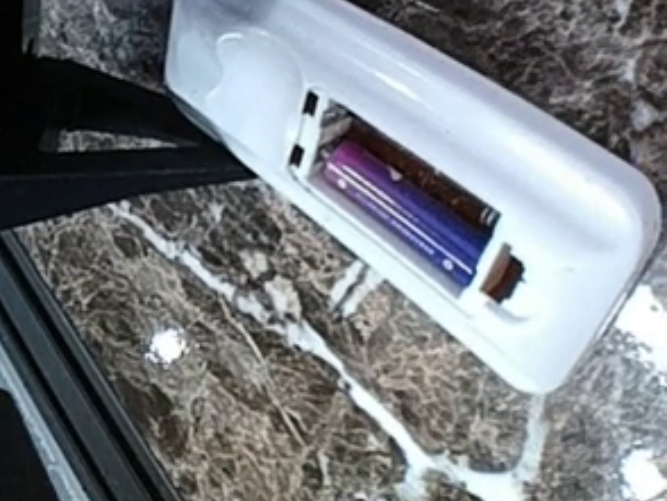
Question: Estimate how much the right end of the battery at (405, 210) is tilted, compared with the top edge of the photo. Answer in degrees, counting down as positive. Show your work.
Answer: Ends: right (481, 267); left (328, 154)
Result: 36

